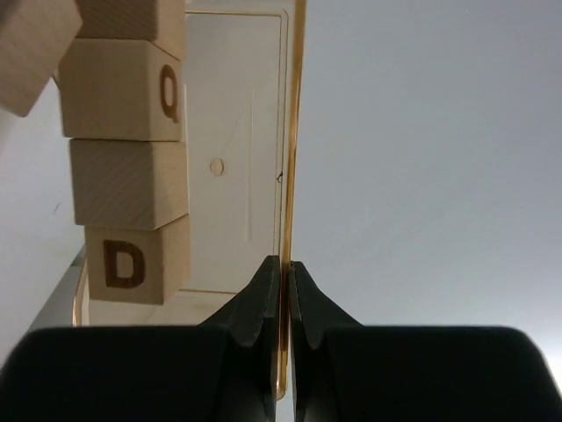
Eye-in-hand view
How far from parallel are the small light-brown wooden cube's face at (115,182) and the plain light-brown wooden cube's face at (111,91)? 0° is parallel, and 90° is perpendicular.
1 deg
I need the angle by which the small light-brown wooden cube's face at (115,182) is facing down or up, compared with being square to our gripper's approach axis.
up by 33 deg
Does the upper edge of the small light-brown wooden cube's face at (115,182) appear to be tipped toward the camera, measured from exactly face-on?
yes
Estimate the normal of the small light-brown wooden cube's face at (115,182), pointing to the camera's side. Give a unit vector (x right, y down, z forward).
[0.04, 0.26, -0.96]
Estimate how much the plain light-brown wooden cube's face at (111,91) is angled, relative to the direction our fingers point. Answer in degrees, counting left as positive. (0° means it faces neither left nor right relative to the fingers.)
-2
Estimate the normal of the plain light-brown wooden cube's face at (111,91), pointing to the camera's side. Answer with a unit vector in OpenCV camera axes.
[0.02, 0.27, -0.96]
